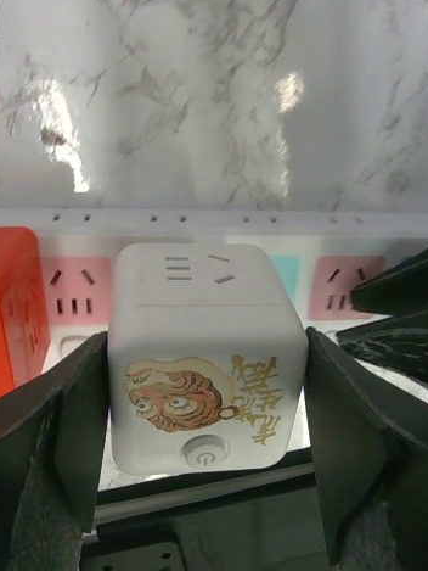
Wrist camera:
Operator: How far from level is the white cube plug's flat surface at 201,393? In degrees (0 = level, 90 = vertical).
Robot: 1 degree
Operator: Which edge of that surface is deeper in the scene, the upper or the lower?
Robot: lower
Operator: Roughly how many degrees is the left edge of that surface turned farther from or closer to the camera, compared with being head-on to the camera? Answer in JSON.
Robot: {"direction": "closer", "degrees": 9}
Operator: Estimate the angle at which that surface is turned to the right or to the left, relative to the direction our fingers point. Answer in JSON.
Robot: {"direction": "right", "degrees": 9}
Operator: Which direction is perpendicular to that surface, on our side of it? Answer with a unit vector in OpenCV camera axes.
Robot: x=0.14, y=0.46, z=-0.88
